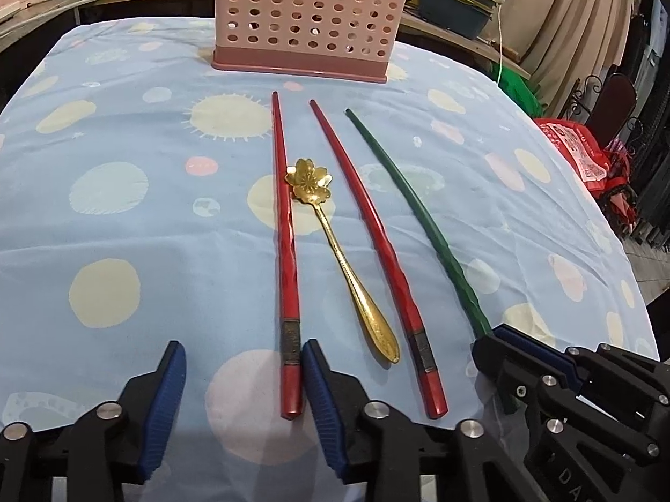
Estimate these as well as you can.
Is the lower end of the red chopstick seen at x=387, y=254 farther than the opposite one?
no
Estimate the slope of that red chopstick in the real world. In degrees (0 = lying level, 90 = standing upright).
0 deg
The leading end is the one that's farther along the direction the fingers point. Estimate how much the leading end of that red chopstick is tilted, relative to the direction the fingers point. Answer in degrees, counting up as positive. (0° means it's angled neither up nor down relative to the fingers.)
40
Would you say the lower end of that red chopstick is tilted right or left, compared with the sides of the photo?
right
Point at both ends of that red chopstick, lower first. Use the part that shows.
x=439, y=418 and x=310, y=100
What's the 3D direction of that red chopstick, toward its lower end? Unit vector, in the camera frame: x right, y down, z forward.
x=0.26, y=0.80, z=-0.54
